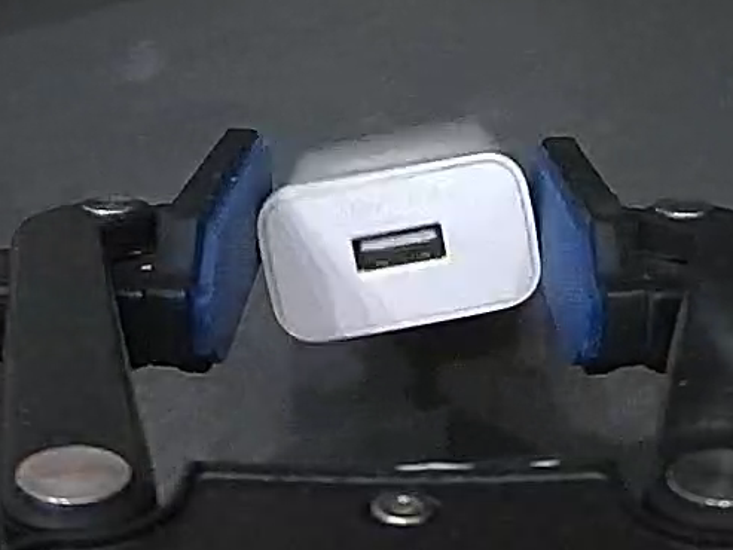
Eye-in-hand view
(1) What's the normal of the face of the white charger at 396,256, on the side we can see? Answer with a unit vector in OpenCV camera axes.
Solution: x=-0.08, y=0.23, z=-0.97
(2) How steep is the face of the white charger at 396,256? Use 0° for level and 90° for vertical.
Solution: 29 deg
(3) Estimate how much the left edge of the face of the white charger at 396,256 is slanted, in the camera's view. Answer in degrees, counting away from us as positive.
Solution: 3
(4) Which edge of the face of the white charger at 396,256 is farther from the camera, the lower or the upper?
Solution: The lower edge
